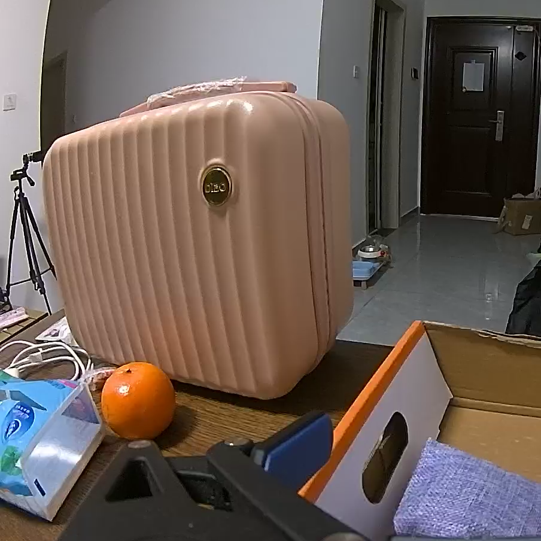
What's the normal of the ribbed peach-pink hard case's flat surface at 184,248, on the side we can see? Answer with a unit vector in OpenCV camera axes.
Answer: [-0.49, 0.31, -0.81]
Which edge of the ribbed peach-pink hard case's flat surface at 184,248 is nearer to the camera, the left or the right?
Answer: right
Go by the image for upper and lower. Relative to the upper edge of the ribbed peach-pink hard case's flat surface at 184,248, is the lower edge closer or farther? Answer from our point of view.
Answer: farther
